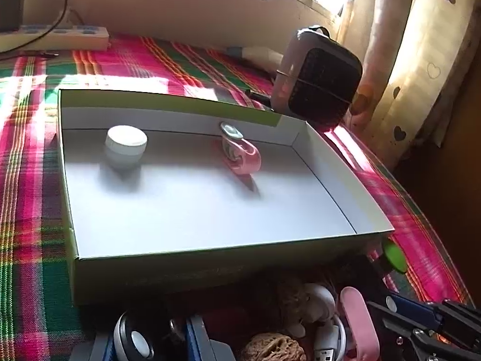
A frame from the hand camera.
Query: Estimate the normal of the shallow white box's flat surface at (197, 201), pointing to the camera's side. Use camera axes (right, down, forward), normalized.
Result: x=0.43, y=-0.73, z=-0.54
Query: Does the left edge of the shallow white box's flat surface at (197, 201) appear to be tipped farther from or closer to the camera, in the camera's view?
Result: closer to the camera
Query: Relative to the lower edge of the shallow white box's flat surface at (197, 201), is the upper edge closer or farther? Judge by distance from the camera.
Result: farther
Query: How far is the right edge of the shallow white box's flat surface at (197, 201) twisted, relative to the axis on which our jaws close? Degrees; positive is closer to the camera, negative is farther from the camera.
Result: -12
